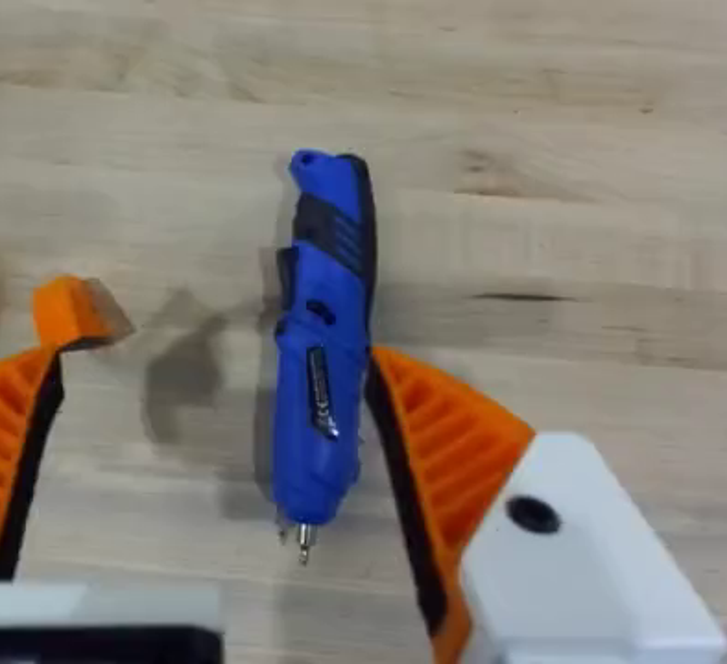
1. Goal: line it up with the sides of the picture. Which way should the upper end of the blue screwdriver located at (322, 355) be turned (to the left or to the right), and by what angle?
Turn it 5° to the left.
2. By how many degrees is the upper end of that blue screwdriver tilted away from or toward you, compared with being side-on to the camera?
1° away from me.
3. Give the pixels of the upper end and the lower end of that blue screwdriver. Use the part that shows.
(340, 151) and (304, 563)
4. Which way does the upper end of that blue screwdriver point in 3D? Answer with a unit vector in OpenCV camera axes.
(0.08, -1.00, 0.05)
